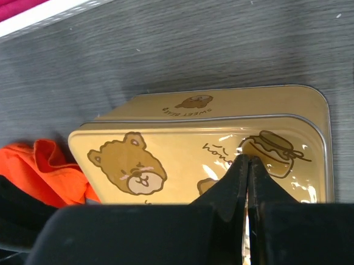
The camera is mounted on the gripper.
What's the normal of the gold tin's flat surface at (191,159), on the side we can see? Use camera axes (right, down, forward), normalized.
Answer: (-0.49, 0.46, -0.74)
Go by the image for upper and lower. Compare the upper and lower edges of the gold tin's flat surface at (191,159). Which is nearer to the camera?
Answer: upper
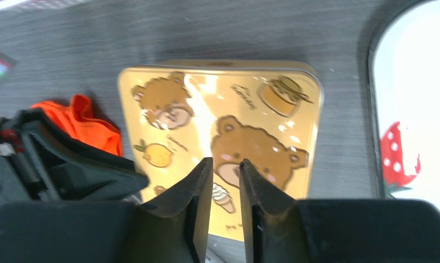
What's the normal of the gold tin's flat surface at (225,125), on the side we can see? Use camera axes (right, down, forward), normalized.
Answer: (-0.39, 0.38, -0.84)
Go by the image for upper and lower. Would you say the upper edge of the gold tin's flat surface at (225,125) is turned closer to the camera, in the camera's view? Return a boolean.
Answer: true
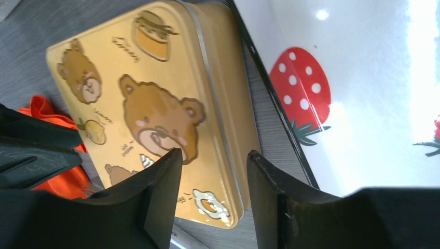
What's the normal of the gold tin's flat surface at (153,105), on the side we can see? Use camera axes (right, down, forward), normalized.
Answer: (-0.47, 0.42, -0.77)
